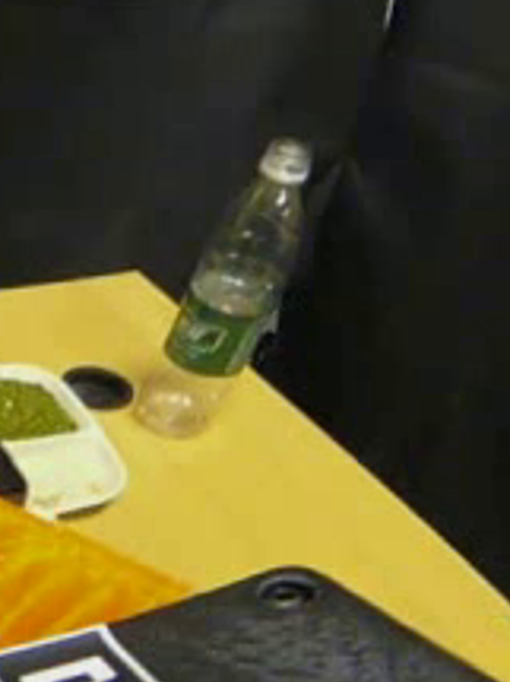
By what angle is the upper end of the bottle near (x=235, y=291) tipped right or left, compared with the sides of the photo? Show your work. Ends: upper (x=296, y=142); lower (x=159, y=434)
Result: 25 deg right.
